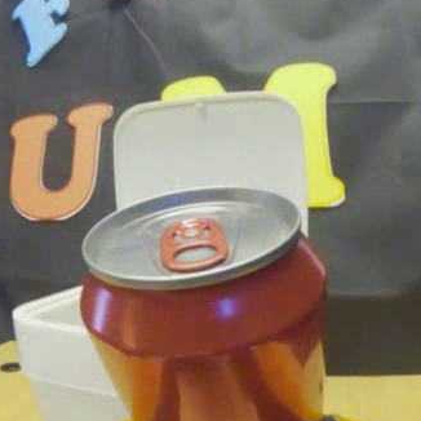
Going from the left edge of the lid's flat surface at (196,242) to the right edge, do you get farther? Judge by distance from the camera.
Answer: no
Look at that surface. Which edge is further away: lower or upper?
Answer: upper
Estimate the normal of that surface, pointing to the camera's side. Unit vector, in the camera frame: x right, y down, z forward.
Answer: [-0.18, -0.87, -0.46]
